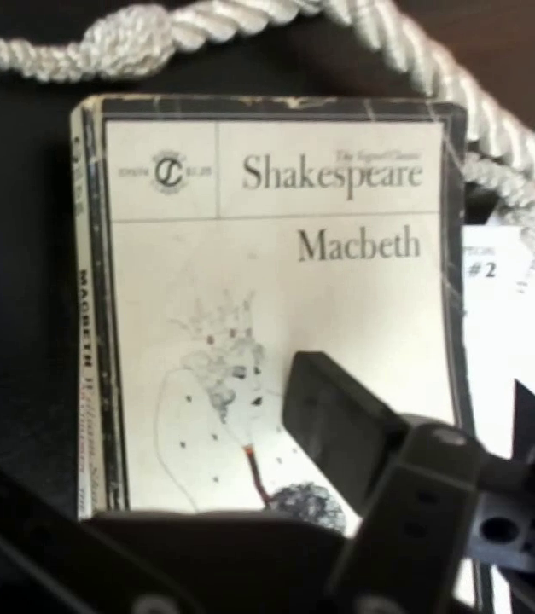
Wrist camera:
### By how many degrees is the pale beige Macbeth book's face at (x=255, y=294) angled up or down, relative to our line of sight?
0°

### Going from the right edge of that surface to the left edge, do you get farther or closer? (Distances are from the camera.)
Closer

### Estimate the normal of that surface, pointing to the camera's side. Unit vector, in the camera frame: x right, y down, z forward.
[0.58, 0.02, -0.82]

